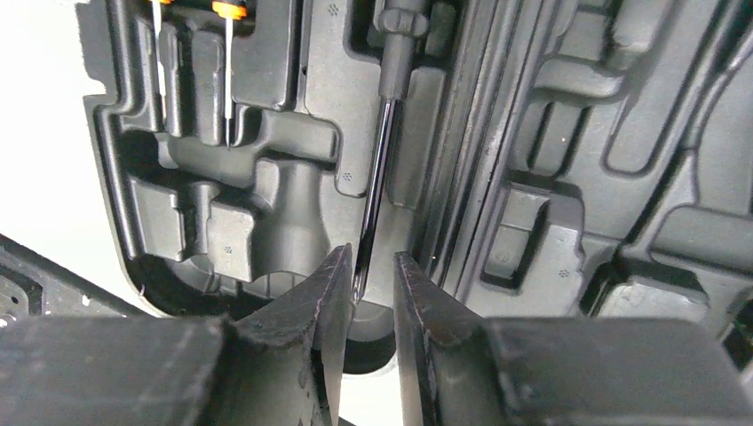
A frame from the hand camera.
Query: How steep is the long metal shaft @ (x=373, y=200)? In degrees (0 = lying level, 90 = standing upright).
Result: 5°
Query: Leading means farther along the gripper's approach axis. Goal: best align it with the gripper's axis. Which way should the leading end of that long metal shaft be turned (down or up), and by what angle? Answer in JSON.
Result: {"turn": "down", "degrees": 60}
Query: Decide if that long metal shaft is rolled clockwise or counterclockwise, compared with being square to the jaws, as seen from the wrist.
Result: clockwise
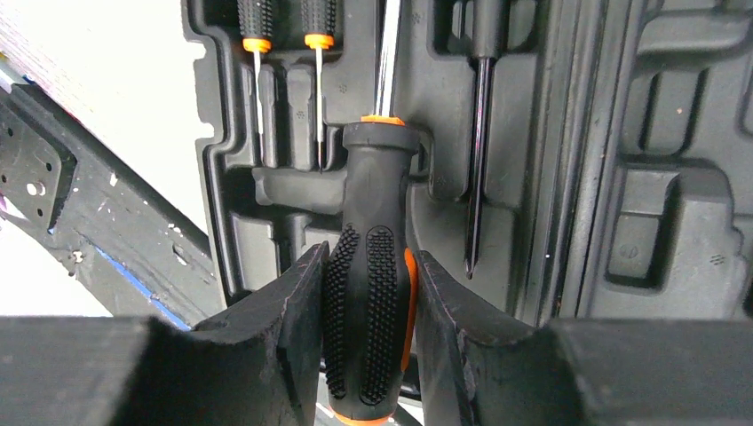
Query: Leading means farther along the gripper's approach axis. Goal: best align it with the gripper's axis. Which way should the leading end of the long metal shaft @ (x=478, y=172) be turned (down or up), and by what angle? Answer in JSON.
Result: {"turn": "down", "degrees": 59}
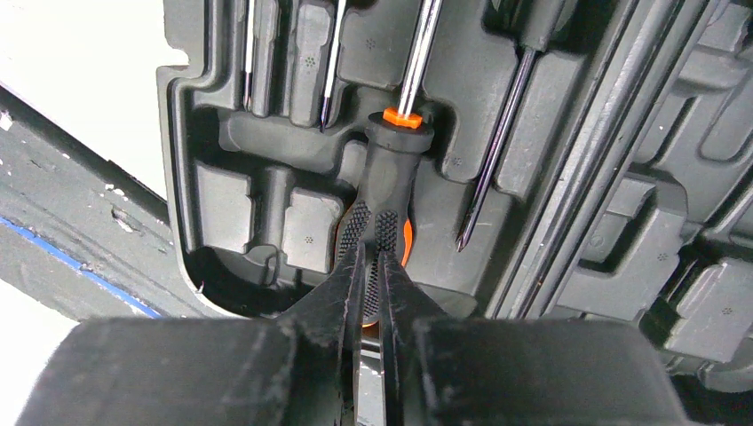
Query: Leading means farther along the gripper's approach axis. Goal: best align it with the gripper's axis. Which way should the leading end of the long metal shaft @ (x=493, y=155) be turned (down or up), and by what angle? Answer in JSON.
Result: {"turn": "down", "degrees": 70}
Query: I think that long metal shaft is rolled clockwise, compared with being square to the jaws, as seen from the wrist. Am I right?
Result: yes
